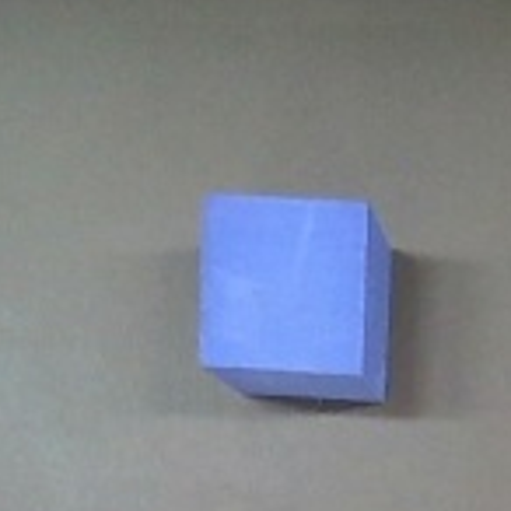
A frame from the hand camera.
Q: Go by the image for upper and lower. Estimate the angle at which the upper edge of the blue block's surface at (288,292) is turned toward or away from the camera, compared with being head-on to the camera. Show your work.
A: Normal (right, down, forward): [-0.19, -0.23, -0.95]
Result: Away by 12°.
